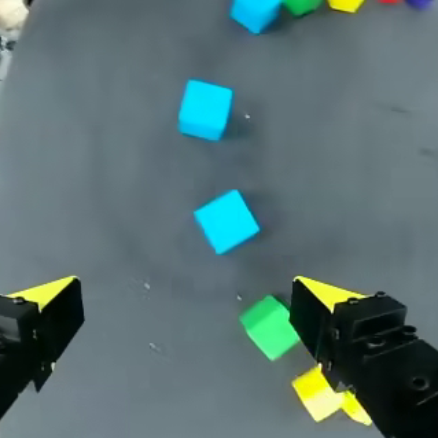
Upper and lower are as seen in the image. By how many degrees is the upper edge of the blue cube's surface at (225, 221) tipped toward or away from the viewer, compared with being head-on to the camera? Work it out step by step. Normal (right, down, forward): [0.03, -0.09, -1.00]
Result: 5° away.
